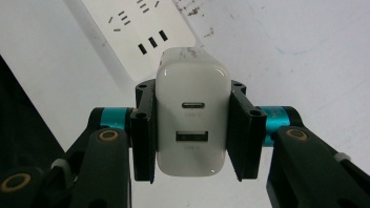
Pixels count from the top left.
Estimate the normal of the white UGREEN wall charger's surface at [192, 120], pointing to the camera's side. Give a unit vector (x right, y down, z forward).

(0.07, 0.34, -0.94)

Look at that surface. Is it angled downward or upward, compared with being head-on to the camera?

downward

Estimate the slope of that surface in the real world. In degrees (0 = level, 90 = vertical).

12°

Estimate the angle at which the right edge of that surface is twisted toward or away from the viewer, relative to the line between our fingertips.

1° toward the viewer

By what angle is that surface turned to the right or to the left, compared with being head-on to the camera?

6° to the right

